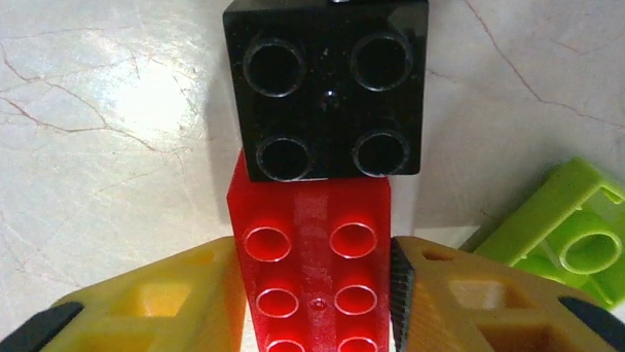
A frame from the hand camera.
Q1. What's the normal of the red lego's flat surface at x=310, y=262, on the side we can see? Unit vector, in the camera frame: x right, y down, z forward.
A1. x=-0.03, y=0.56, z=-0.83

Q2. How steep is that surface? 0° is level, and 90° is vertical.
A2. 2 degrees

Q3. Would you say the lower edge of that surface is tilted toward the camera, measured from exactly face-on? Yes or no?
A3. no

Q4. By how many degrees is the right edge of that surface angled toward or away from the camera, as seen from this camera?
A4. 3 degrees toward

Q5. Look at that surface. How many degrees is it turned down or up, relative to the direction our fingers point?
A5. 2 degrees up

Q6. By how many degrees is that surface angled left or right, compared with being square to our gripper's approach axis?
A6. 1 degree left

